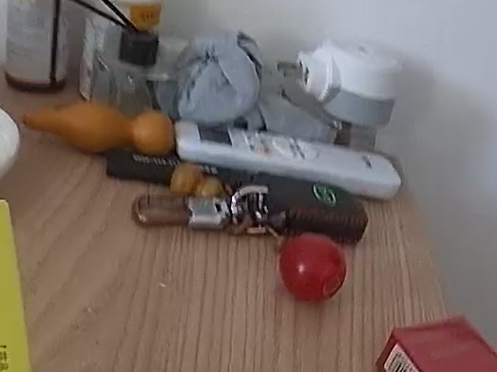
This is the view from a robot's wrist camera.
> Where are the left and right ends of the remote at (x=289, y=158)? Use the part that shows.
(x=174, y=140) and (x=402, y=180)
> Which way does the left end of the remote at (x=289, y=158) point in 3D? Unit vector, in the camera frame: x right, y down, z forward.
x=-0.96, y=-0.14, z=-0.26
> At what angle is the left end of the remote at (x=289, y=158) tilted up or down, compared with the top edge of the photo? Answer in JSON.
{"direction": "up", "degrees": 10}
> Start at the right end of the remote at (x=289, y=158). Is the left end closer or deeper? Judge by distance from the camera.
Closer.
